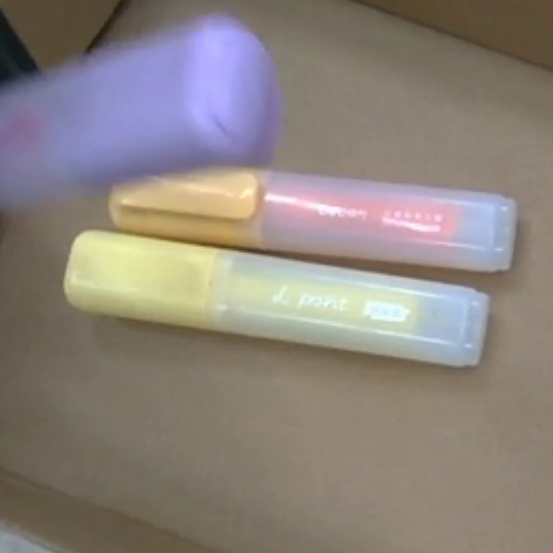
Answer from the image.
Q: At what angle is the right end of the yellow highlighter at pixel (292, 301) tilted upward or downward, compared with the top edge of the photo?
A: 9° downward.
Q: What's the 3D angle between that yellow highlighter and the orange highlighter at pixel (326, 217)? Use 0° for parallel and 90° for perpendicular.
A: 4°.
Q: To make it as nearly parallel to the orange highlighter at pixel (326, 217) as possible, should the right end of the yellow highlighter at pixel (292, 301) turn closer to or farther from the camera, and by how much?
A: Turn it 1° farther from the camera.
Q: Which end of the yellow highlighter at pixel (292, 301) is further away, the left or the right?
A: The left end.
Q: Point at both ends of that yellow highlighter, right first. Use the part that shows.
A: (485, 332) and (66, 264)
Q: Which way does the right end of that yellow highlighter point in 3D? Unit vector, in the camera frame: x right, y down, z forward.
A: [0.92, 0.13, -0.36]
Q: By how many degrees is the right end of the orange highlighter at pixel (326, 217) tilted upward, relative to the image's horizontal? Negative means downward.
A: -5
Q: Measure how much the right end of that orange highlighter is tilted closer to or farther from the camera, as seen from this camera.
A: 18° closer to the camera.
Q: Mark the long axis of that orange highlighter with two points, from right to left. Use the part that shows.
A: (515, 235) and (109, 197)
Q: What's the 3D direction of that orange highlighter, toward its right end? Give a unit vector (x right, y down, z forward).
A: [0.94, 0.06, -0.35]
